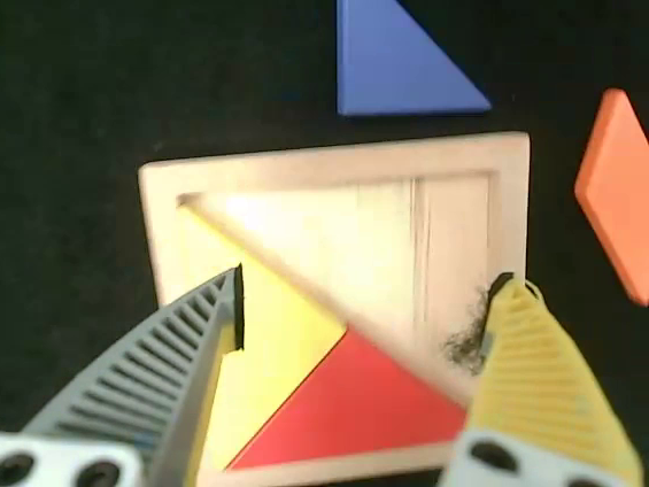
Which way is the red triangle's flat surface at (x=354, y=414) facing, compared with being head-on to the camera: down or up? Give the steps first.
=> Normal (right, down, forward): [0.14, 0.30, -0.94]
Result: down
